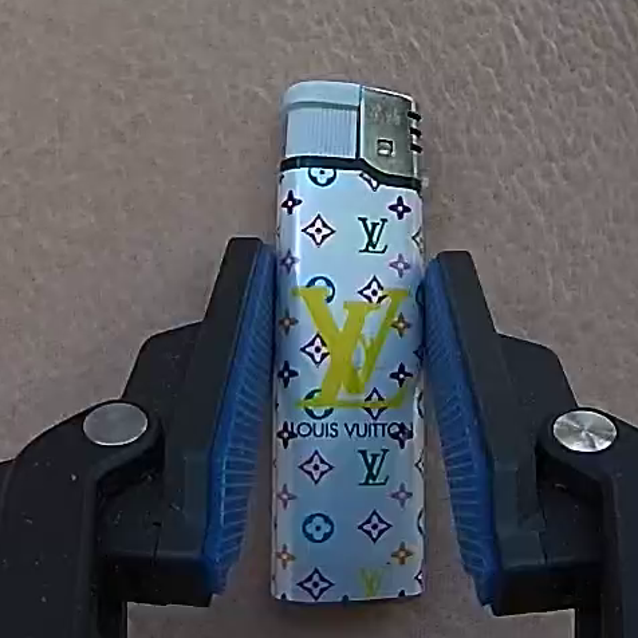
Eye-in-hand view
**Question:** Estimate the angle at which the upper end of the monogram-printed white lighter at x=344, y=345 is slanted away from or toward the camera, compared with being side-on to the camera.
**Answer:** 5° away from the camera

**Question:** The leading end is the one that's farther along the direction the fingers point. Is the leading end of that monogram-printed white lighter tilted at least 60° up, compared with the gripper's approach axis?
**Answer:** no

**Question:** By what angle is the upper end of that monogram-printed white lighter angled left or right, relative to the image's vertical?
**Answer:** 1° left

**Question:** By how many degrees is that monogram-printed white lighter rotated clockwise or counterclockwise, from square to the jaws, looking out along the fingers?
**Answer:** 2° counterclockwise

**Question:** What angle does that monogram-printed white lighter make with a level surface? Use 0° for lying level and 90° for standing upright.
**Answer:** 0°

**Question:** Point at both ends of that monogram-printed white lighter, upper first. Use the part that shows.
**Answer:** x=339, y=82 and x=350, y=604

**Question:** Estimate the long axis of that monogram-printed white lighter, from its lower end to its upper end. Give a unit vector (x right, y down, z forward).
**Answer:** x=-0.01, y=-0.99, z=0.12

